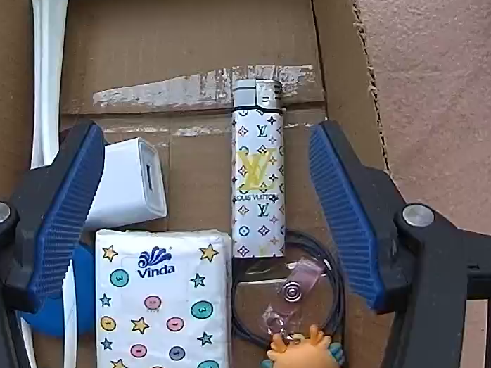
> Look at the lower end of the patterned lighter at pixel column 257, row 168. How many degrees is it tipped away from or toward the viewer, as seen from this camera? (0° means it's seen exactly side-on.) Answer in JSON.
{"direction": "toward", "degrees": 11}
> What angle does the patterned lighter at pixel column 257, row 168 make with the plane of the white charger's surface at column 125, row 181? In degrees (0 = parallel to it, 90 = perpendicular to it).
3°.
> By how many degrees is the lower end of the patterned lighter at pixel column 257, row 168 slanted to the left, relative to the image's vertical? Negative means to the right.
-2
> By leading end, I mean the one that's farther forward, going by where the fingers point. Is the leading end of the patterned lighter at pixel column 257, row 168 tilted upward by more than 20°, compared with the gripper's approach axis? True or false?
True.
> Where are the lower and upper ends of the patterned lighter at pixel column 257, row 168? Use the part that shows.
column 260, row 258 and column 253, row 79
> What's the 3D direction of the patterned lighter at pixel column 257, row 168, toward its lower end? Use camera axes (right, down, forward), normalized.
(0.03, 0.99, -0.15)
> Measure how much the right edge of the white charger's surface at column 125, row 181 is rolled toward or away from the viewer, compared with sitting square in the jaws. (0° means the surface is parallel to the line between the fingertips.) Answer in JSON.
{"direction": "toward", "degrees": 18}
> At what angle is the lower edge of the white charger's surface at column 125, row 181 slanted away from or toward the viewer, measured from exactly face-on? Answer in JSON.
{"direction": "toward", "degrees": 14}
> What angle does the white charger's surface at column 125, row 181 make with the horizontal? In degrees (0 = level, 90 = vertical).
8°.
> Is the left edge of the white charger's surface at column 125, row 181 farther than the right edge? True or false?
True.
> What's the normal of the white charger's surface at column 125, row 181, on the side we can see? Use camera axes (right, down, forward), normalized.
(-0.23, -0.20, -0.95)
